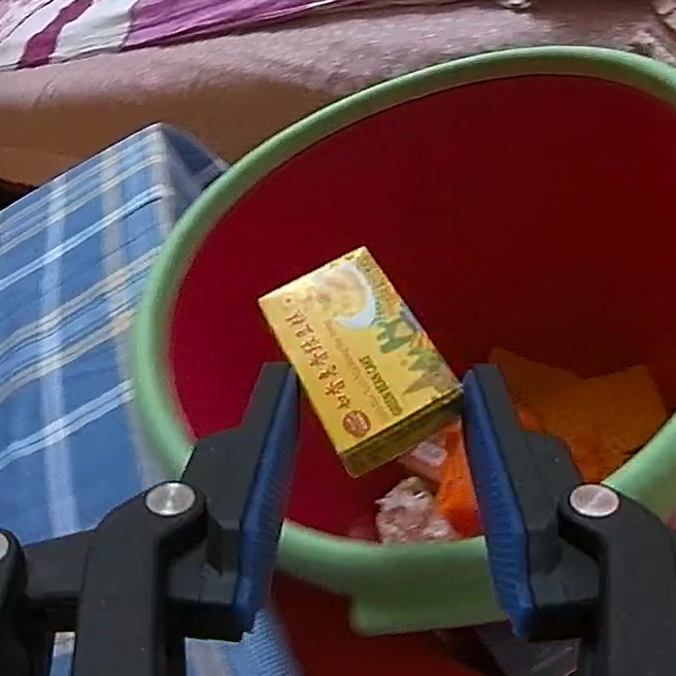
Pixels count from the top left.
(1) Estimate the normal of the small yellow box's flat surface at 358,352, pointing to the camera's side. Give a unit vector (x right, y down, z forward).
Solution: [-0.17, -0.48, -0.86]
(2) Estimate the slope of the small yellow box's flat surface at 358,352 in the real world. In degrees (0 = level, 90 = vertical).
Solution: 15 degrees.
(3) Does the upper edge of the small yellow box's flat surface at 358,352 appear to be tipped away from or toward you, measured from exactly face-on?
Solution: Away.
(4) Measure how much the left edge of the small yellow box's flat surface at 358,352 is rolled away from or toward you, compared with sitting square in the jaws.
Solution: Away by 7 degrees.
